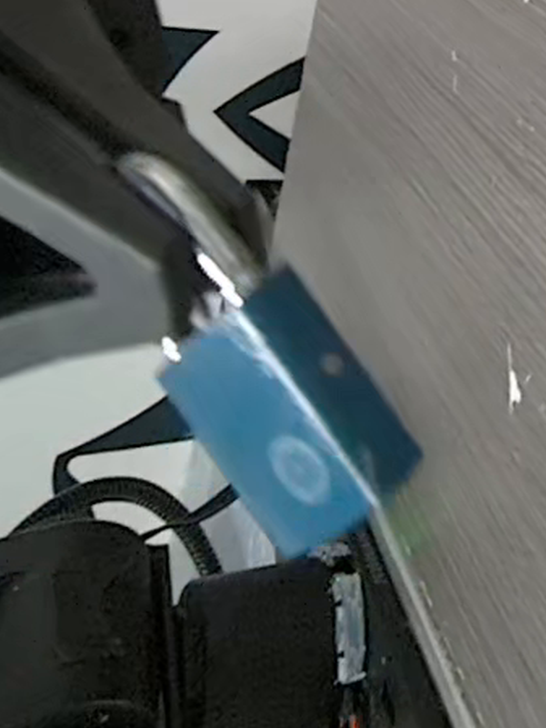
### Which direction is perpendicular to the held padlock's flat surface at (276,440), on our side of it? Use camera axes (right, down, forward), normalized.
[-0.65, 0.52, -0.55]

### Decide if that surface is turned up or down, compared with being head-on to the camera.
down

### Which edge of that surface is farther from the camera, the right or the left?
the left edge

